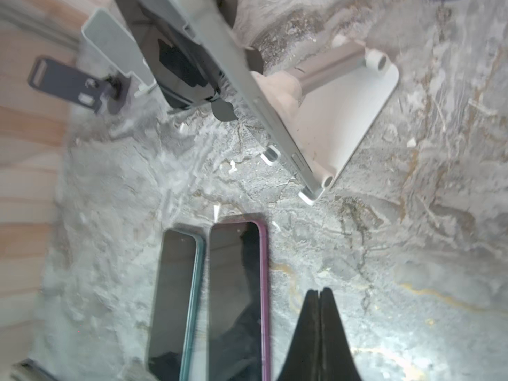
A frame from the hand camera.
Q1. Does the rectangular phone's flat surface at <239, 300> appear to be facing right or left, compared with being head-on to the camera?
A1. left

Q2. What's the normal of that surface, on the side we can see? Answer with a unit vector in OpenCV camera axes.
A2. [-0.70, -0.05, -0.71]

